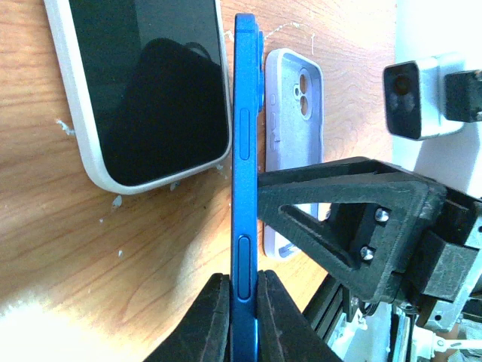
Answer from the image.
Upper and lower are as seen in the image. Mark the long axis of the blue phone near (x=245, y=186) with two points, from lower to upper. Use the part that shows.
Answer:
(x=241, y=361) and (x=248, y=13)
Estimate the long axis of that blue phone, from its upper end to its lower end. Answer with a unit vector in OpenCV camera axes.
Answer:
(-0.02, 0.96, -0.27)
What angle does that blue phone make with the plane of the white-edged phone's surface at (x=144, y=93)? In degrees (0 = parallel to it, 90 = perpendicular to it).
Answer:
13 deg
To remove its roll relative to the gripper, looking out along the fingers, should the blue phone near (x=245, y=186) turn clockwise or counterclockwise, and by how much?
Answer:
turn it 2 deg counterclockwise
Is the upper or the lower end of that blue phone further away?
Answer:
upper
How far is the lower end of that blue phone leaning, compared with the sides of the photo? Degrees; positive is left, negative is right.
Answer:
1
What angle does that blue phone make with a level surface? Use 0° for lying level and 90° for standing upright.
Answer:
12 deg
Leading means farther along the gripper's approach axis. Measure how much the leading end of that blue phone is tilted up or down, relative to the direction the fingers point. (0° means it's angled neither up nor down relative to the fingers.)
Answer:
50 deg up
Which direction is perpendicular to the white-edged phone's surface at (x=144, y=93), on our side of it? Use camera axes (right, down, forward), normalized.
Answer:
(0.80, 0.08, -0.59)
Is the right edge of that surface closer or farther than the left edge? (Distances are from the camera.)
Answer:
farther
